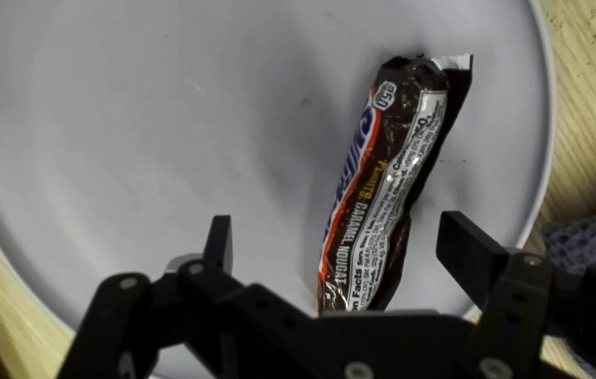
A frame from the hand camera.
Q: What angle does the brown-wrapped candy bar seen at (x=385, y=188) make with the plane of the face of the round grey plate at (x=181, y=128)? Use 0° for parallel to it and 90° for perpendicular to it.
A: 1°
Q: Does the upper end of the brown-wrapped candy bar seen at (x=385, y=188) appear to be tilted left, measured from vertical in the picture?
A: no
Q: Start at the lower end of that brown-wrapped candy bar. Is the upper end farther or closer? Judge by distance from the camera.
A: closer
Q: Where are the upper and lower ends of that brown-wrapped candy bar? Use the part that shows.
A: (x=432, y=47) and (x=341, y=322)
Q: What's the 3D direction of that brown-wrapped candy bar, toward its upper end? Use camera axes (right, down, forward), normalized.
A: (0.22, -0.91, -0.34)
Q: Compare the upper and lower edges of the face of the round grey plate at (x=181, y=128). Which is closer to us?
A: upper
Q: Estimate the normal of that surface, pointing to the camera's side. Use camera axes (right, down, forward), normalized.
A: (-0.02, 0.33, -0.95)
